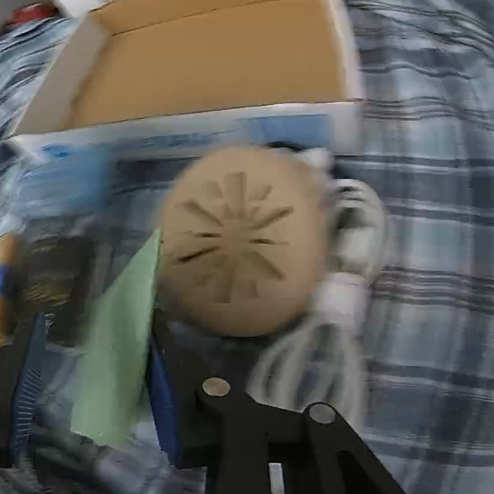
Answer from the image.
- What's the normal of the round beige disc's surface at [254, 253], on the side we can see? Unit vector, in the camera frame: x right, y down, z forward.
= (-0.40, -0.12, -0.91)
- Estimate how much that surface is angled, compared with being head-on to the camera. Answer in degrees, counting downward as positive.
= -6
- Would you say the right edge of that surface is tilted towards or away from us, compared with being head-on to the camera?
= towards
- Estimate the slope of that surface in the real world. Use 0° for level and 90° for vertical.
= 22 degrees
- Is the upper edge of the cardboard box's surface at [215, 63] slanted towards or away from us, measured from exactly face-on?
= away
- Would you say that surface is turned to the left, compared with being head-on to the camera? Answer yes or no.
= yes
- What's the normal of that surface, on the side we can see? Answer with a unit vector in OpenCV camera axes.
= (-0.21, -0.42, -0.88)
